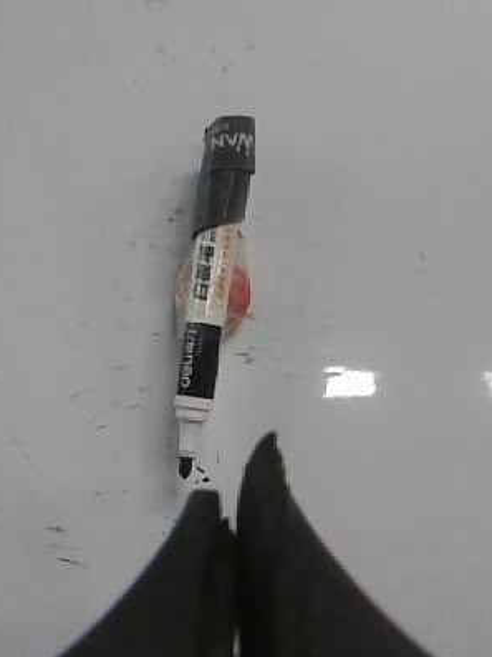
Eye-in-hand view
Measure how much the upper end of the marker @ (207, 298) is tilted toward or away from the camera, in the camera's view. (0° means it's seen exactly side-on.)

7° away.

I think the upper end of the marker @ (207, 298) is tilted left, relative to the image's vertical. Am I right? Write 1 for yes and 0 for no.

0

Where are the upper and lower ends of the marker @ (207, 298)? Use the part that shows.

(235, 114) and (180, 475)

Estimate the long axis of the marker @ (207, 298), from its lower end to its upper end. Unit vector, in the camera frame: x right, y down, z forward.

[0.15, -0.99, 0.08]

